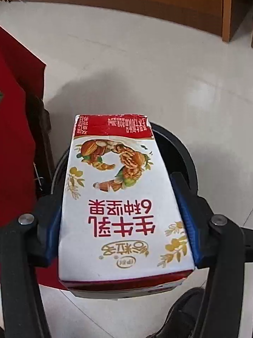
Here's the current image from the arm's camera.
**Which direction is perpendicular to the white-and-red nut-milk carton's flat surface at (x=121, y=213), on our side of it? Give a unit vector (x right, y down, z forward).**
[0.03, -0.68, -0.74]

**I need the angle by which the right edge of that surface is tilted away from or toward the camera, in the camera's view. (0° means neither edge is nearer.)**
away by 1 degree

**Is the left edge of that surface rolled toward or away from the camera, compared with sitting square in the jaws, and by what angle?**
toward by 1 degree

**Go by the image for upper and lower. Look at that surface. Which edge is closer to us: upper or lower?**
lower

